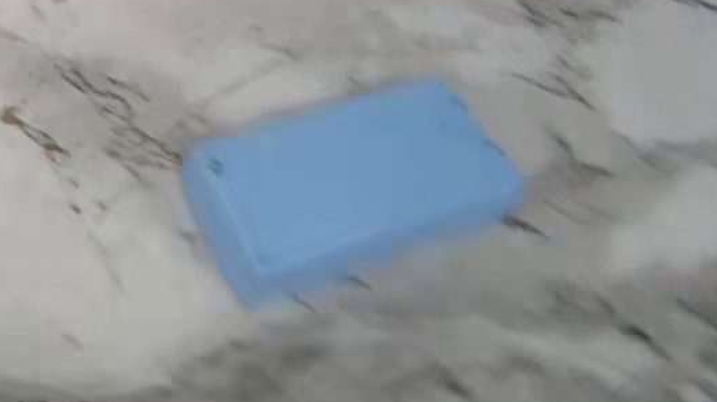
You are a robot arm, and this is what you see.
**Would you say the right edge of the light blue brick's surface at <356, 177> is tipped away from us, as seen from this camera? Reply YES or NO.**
YES

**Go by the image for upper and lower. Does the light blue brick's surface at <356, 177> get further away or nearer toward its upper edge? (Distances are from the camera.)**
Further away.

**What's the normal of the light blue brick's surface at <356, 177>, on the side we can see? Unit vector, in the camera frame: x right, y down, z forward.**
(0.29, -0.51, -0.81)

